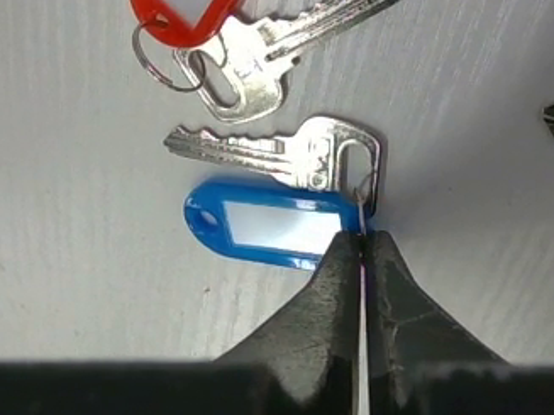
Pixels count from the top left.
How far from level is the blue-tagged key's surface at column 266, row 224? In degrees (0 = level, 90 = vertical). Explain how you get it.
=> Normal (right, down, forward): (-0.36, 0.51, -0.78)
Up: (-0.37, 0.50, -0.78)
Result: 1°.
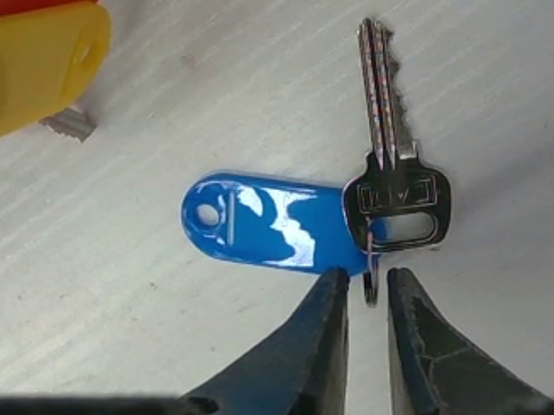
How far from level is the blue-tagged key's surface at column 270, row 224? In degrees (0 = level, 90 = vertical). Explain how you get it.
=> Normal (right, down, forward): (-0.25, 0.36, -0.90)
Up: (-0.21, 0.41, -0.89)
Result: 4°.
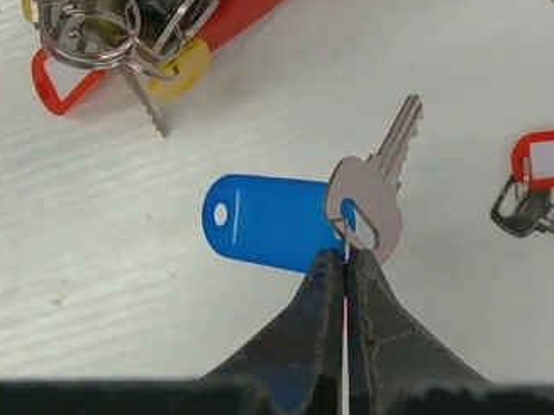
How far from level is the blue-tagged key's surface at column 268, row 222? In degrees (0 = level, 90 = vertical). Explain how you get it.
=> Normal (right, down, forward): (-0.62, -0.09, -0.78)
Up: (0.03, 0.14, -0.99)
Result: 42°.
